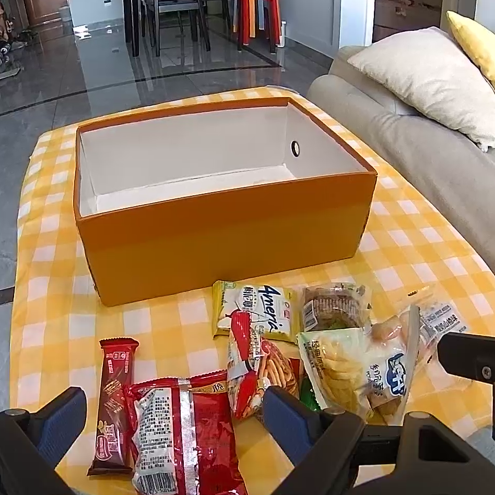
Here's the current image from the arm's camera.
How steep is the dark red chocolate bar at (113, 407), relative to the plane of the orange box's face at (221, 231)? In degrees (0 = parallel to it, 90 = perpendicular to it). 79 degrees
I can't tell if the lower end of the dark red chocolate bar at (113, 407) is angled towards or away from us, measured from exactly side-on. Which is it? Towards
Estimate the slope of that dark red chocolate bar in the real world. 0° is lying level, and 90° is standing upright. 3 degrees
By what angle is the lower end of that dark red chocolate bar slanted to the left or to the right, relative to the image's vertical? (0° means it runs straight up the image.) Left by 3 degrees
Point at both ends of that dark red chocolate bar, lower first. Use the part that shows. (110, 477) and (117, 337)
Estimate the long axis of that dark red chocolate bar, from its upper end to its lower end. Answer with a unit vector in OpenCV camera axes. (0.15, 0.70, -0.70)
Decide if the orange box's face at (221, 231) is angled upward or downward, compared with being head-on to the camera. Down
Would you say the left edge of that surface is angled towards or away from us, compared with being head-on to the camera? Towards
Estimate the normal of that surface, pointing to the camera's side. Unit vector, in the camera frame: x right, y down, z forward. (0.32, 0.64, -0.70)
